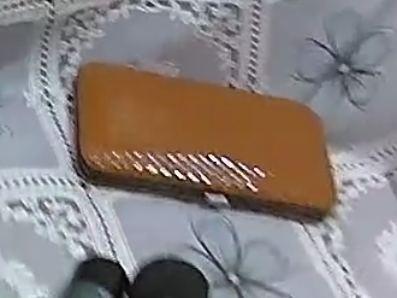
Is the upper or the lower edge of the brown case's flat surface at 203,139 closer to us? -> Lower
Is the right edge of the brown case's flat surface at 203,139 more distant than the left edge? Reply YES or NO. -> YES
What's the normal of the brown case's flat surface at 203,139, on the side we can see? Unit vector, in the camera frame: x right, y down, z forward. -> x=0.34, y=-0.60, z=-0.72
